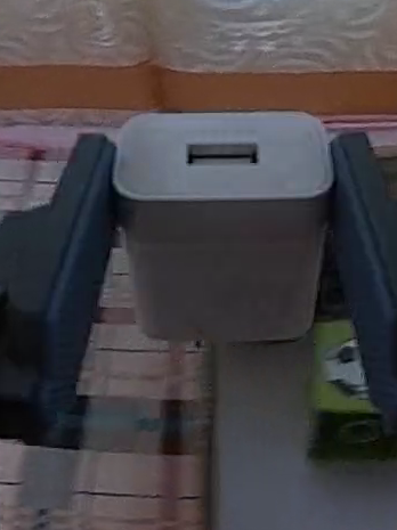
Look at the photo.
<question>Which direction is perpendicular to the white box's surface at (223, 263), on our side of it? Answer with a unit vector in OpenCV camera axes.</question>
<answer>x=-0.04, y=0.79, z=-0.61</answer>
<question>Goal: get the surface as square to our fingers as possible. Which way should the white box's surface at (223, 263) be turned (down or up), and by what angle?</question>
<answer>turn it up by 13°</answer>
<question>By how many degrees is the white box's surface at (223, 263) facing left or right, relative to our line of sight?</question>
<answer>left by 1°</answer>
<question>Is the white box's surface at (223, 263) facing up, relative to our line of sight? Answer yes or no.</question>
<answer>no</answer>
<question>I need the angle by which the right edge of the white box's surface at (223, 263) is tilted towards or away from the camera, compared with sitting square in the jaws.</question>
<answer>towards the camera by 1°</answer>
